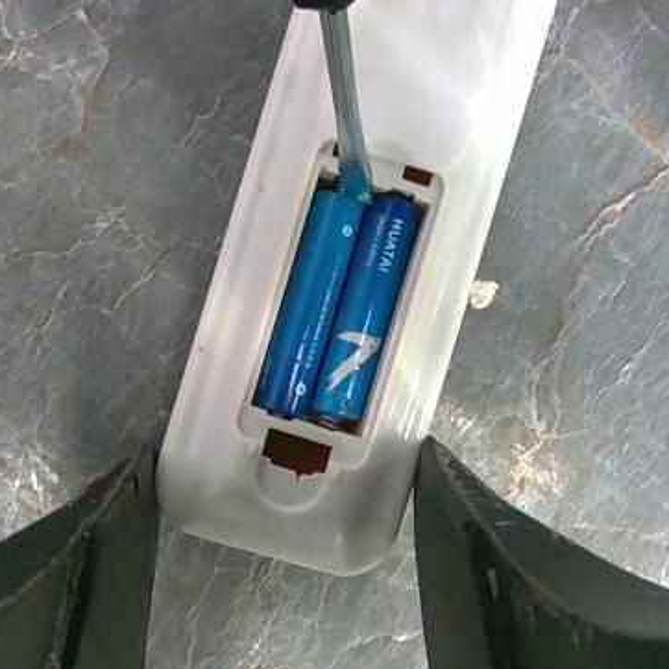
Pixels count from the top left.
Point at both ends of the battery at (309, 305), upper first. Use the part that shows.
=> (341, 193) and (278, 415)
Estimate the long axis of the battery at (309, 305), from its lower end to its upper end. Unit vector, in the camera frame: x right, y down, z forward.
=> x=0.27, y=-0.96, z=0.02
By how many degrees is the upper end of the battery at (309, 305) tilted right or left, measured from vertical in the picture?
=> Right by 16 deg
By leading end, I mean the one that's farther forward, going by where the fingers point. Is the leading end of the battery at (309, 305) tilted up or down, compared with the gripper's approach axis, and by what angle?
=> Up by 43 deg
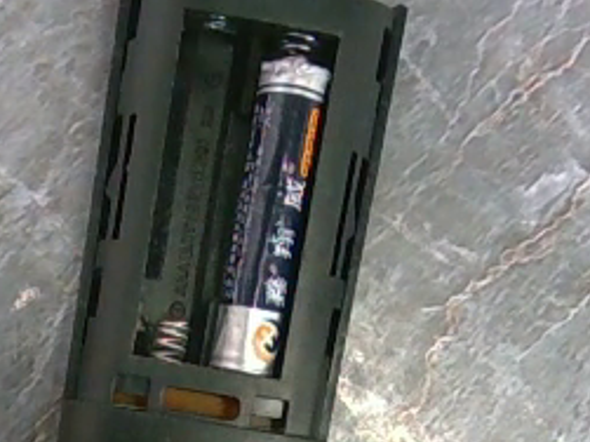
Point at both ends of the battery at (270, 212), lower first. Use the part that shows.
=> (240, 372) and (303, 33)
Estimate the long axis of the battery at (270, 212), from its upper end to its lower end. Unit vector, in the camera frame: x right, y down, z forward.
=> x=-0.17, y=0.96, z=-0.22
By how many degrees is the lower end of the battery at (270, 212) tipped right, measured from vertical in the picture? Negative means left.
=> -11
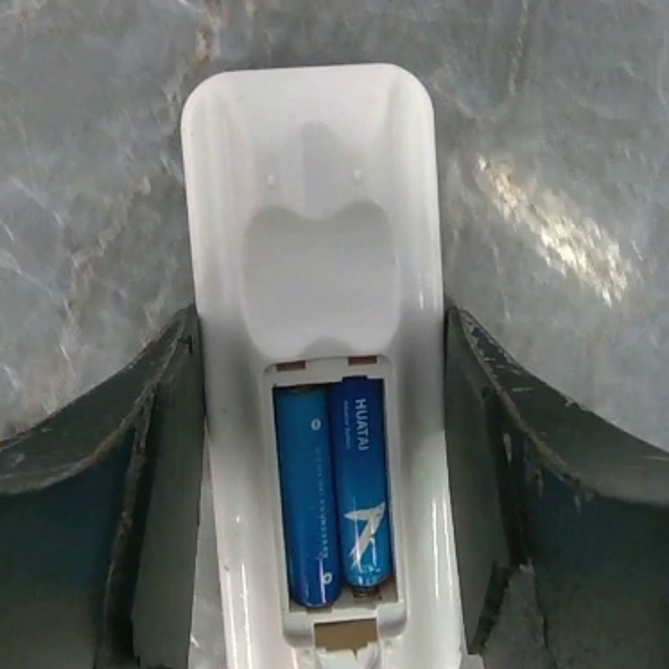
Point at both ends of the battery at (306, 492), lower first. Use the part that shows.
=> (314, 607) and (299, 386)
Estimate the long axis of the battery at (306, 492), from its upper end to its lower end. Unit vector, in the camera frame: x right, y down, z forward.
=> x=0.06, y=0.99, z=0.14
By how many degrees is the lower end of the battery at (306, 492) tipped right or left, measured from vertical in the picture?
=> Right by 4 deg
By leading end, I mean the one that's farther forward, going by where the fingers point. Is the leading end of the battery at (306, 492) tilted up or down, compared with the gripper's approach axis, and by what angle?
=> Up by 41 deg
